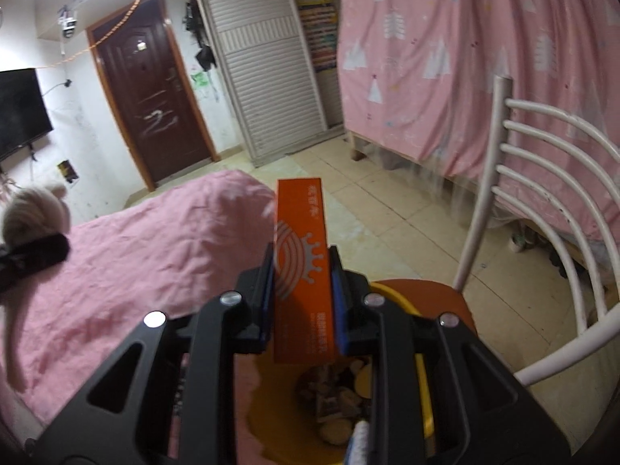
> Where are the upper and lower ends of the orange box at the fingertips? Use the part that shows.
(300, 178) and (304, 365)
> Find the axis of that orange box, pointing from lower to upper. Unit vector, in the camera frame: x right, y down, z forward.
x=-0.04, y=-0.90, z=0.44
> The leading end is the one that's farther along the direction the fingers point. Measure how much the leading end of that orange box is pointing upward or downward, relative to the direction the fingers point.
40° upward
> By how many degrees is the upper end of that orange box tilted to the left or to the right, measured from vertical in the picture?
1° to the left
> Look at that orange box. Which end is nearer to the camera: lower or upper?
the lower end
